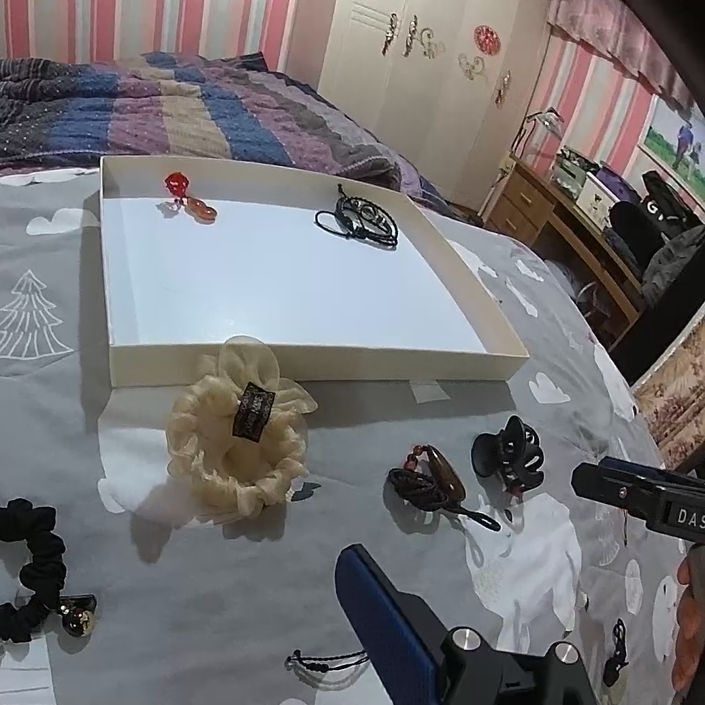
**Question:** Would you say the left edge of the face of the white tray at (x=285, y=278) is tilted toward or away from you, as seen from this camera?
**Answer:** toward

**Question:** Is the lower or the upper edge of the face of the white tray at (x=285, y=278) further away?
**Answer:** upper

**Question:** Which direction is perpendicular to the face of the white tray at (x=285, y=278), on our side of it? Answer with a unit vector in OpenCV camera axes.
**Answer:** [0.43, -0.64, -0.64]

